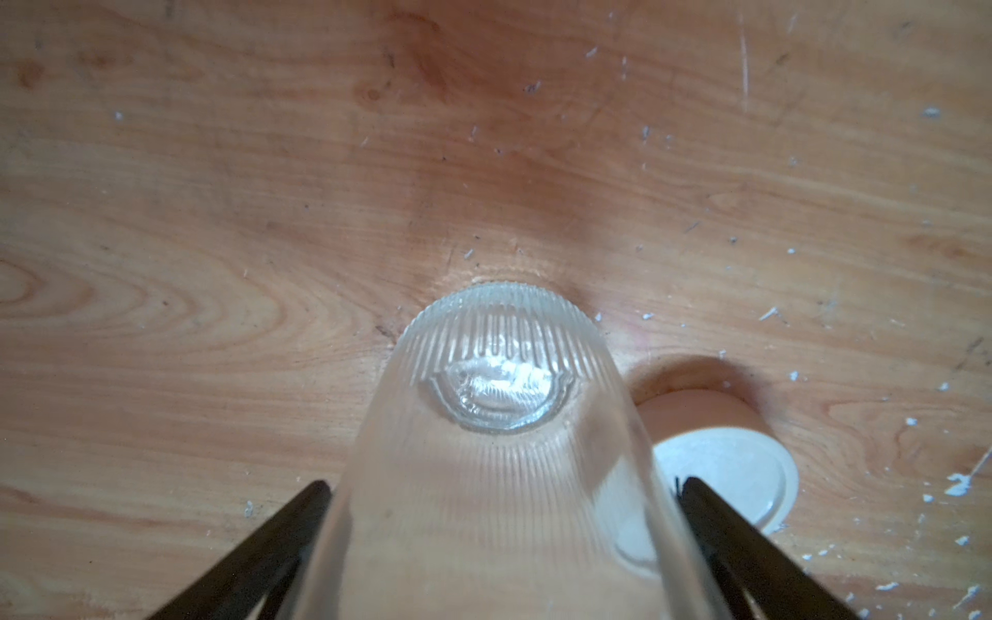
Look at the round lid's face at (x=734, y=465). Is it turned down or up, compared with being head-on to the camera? Down.
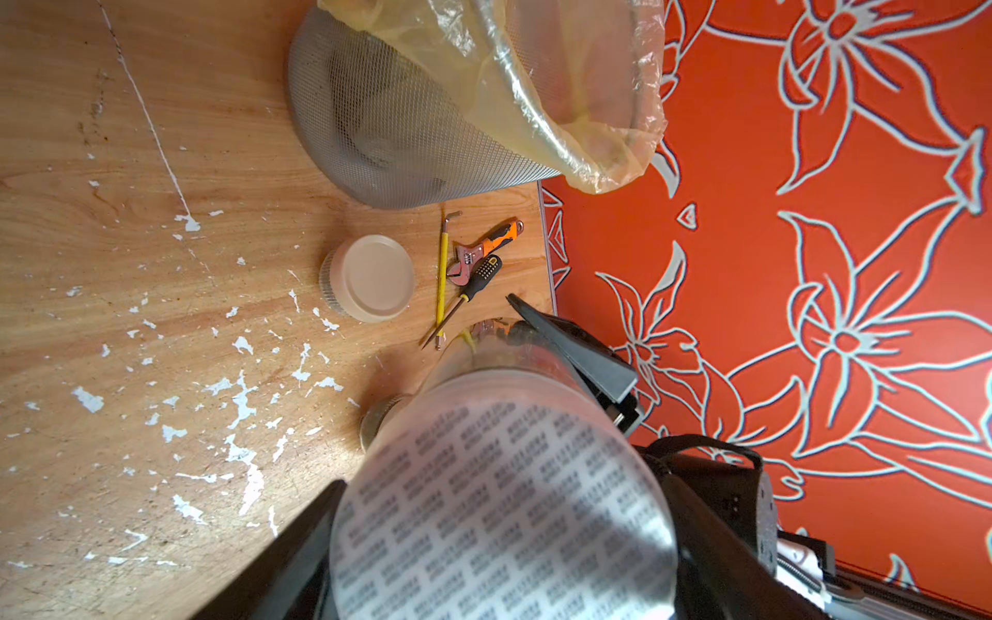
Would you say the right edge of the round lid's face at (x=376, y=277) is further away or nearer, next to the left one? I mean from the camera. Further away.
